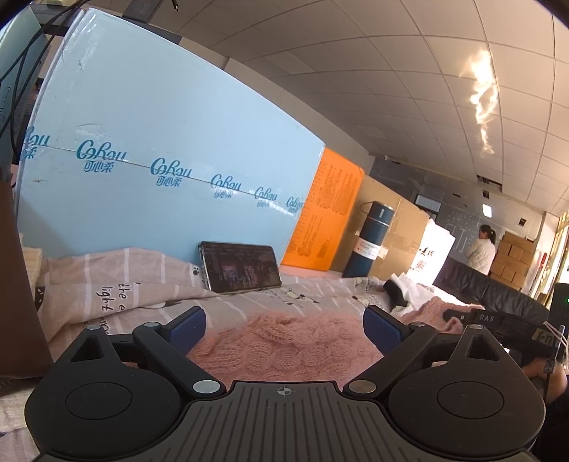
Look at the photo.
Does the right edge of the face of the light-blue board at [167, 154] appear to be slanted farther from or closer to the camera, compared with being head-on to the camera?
farther

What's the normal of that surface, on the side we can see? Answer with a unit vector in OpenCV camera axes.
x=0.76, y=0.34, z=-0.56

